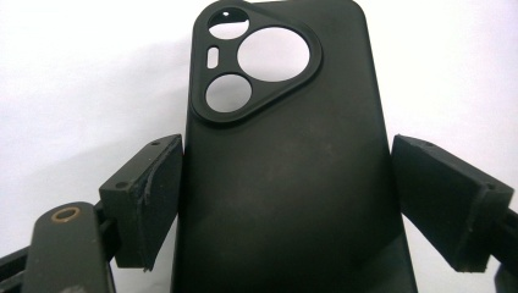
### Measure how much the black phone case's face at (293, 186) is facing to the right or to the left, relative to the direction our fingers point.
left by 2°

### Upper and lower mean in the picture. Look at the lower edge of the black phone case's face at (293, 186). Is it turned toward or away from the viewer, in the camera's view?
toward

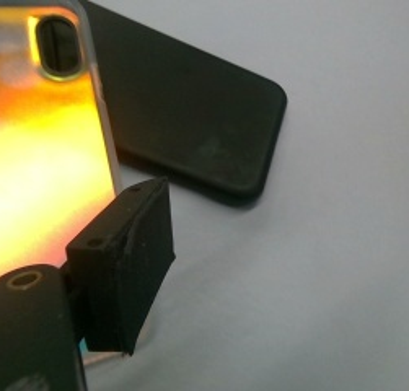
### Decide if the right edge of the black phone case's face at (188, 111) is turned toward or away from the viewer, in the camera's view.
away

